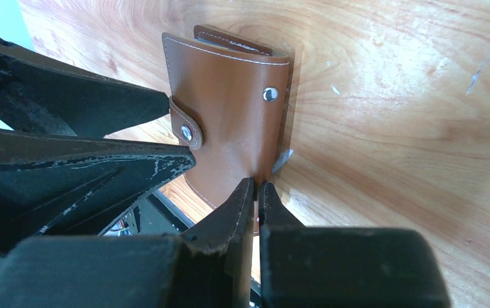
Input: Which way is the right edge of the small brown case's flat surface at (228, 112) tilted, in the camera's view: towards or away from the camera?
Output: towards
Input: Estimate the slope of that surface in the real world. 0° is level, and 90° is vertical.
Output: 4°
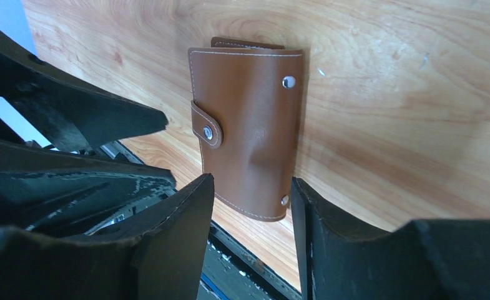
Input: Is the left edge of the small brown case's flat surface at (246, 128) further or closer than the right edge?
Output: further
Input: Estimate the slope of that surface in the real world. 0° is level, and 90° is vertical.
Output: 6°
